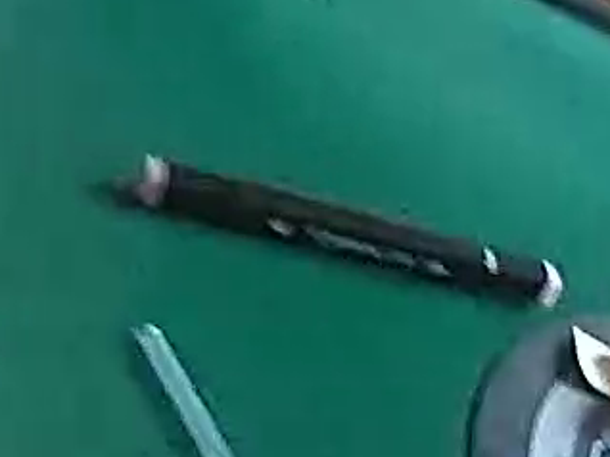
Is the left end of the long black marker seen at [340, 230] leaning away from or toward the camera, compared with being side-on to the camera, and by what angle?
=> toward by 17°
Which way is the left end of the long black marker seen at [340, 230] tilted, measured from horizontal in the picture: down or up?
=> up
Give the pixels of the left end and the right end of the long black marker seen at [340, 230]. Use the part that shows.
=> [118, 175] and [561, 291]
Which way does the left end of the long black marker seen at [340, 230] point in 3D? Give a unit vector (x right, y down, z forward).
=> (-0.94, -0.24, -0.25)
